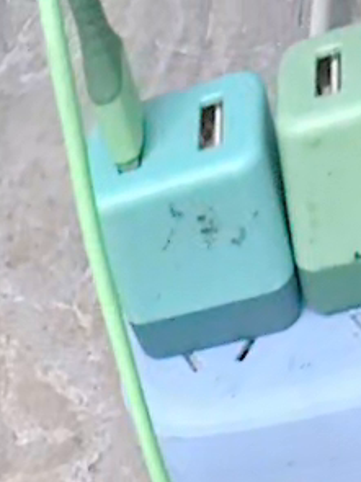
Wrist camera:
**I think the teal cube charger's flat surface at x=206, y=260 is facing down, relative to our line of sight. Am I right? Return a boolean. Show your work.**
Normal (right, down, forward): [-0.03, 0.65, -0.76]
Result: True

